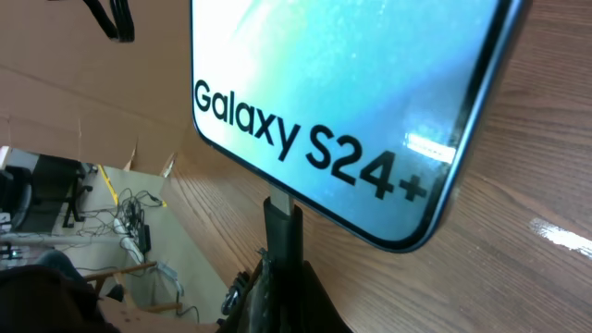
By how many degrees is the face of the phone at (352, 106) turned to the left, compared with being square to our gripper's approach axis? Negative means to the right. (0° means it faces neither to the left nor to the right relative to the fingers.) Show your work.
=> Normal (right, down, forward): (-0.60, 0.17, -0.78)
Fingers: (0.00, -0.42, 0.91)
Result: 38
